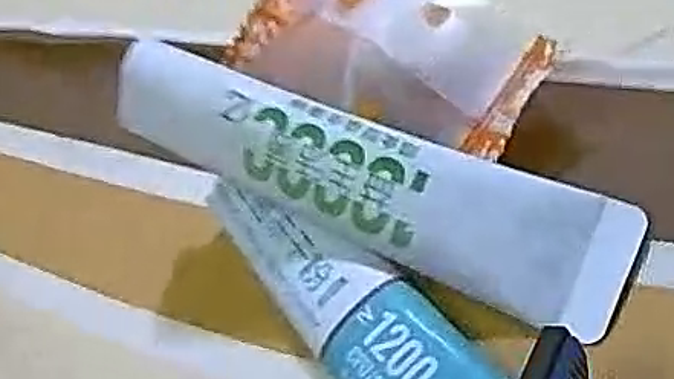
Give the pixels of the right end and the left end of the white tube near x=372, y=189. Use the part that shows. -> x=635, y=290 and x=116, y=77
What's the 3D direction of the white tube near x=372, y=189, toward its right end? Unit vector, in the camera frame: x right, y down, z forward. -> x=0.88, y=0.35, z=-0.31
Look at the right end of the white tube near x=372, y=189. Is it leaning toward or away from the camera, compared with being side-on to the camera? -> toward
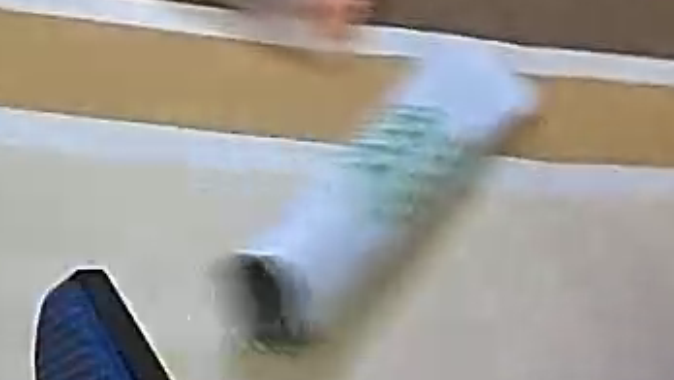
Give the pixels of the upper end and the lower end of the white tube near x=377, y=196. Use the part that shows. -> x=499, y=53 and x=246, y=332
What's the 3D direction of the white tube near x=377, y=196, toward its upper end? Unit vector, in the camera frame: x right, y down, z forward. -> x=0.42, y=-0.40, z=0.82
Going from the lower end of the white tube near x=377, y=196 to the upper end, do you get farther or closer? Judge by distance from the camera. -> farther
